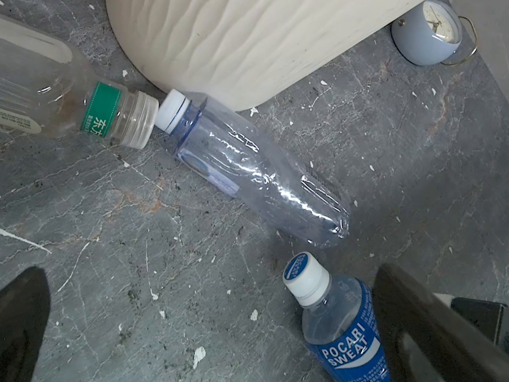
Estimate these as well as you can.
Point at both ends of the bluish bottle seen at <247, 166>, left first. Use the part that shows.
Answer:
<162, 101> and <344, 240>
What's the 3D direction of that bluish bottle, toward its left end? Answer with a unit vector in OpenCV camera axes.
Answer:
[-0.79, -0.54, -0.30]
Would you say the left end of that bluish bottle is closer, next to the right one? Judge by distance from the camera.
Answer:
Yes
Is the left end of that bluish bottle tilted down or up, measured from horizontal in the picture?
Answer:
Up
